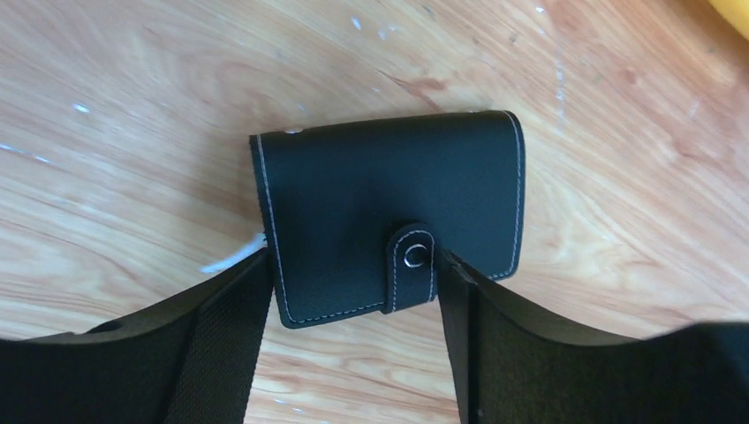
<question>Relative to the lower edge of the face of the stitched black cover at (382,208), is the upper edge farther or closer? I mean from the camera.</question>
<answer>Closer.</answer>
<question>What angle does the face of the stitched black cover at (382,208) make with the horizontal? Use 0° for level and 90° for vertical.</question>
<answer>4°.</answer>
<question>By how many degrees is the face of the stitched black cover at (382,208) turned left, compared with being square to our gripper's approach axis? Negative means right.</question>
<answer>-19</answer>
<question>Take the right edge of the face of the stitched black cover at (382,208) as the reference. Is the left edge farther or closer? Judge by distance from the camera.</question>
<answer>Closer.</answer>
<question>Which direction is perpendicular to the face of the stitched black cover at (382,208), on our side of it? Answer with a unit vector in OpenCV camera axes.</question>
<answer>[0.27, 0.22, -0.94]</answer>
